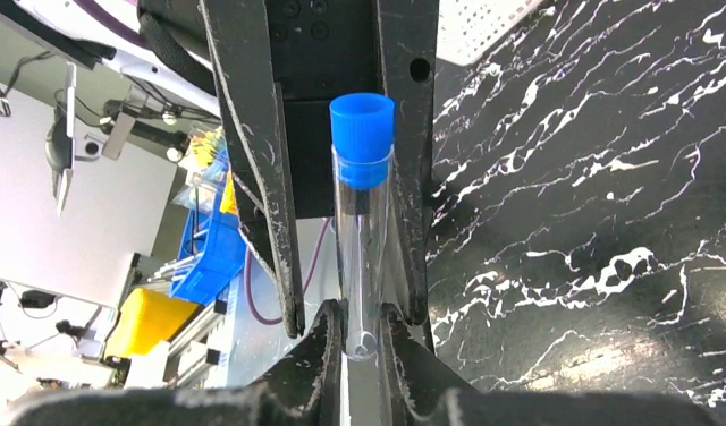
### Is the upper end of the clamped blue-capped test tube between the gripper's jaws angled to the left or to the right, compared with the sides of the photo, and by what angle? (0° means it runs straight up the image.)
0°

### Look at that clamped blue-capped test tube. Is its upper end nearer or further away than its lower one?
nearer

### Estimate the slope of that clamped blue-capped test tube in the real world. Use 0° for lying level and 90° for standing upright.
37°

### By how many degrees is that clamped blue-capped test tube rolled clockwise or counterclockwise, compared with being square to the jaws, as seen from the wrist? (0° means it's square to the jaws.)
CW by 1°

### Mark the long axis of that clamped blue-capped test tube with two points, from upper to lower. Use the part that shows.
<362, 93> and <361, 359>

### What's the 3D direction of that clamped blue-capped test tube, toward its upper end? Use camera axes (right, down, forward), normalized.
[0.00, -0.84, -0.55]

